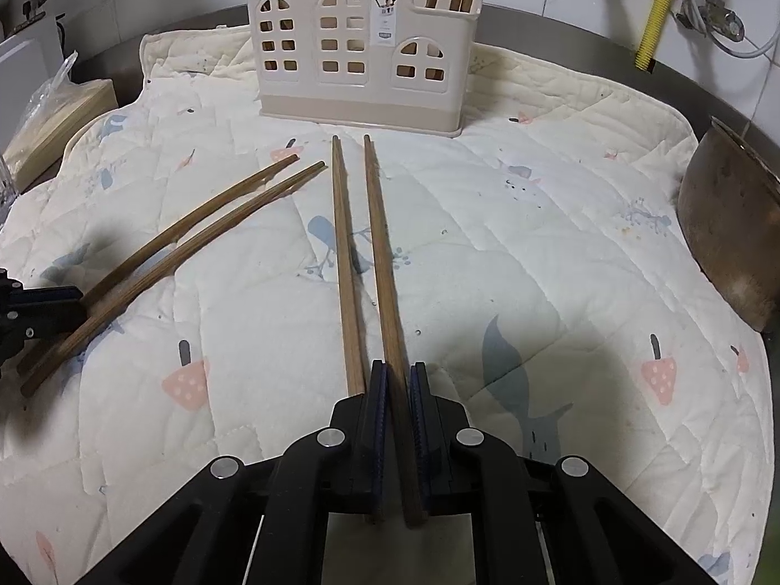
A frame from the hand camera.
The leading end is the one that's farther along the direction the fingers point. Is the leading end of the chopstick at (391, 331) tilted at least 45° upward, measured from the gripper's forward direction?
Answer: No
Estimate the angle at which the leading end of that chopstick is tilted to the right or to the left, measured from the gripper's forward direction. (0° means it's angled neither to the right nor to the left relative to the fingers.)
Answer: 8° left
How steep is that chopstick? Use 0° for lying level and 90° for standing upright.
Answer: 1°
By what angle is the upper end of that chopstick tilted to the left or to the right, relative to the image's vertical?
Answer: 7° left
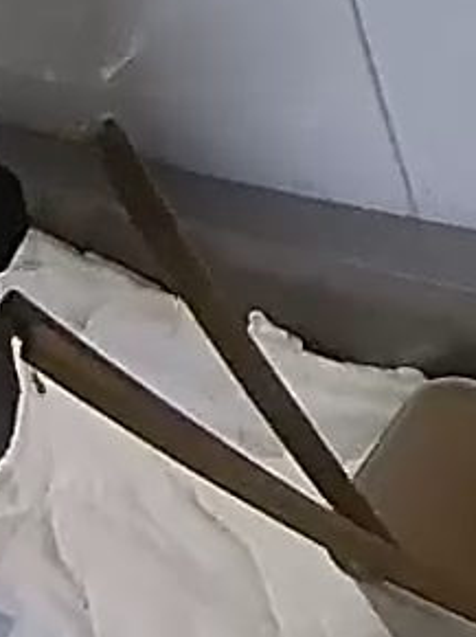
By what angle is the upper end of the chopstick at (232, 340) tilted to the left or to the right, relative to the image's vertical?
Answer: 34° left
